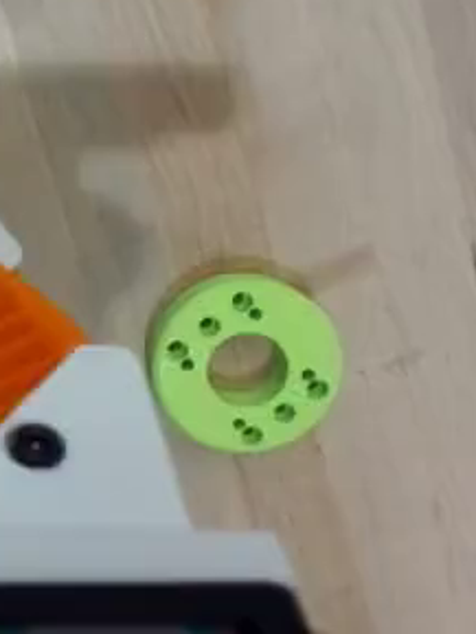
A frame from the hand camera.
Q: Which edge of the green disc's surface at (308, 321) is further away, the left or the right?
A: the right edge
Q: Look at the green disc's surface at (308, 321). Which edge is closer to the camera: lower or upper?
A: the upper edge
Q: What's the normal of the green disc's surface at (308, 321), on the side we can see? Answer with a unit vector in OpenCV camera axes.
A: x=0.24, y=0.30, z=-0.92
